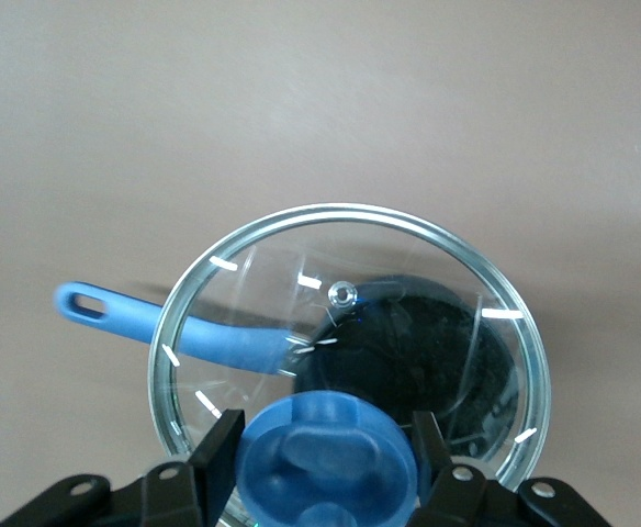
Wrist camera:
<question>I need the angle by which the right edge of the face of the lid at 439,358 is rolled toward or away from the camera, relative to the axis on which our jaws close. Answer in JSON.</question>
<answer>{"direction": "toward", "degrees": 11}</answer>
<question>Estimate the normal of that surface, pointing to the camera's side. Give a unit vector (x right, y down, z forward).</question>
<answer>[-0.27, -0.01, -0.96]</answer>
